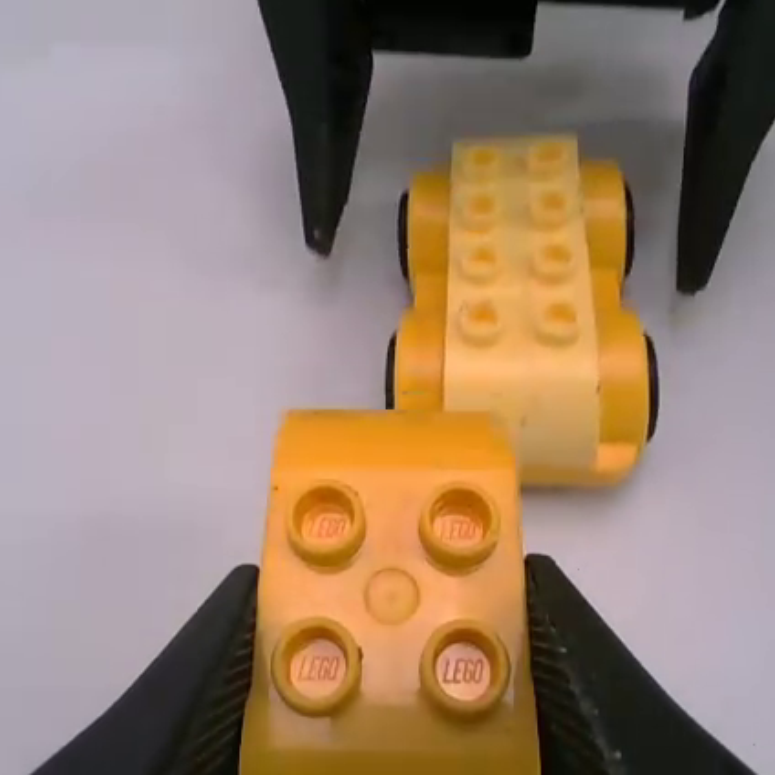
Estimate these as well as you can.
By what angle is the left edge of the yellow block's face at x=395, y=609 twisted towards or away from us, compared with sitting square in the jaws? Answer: away by 1°
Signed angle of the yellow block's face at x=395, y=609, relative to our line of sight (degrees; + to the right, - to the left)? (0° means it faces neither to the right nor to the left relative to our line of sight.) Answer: -1
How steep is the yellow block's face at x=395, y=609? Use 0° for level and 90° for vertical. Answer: 6°
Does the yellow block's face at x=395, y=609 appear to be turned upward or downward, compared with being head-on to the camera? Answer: up
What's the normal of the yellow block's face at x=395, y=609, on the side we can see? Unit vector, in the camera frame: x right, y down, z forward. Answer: x=-0.03, y=-0.48, z=-0.88
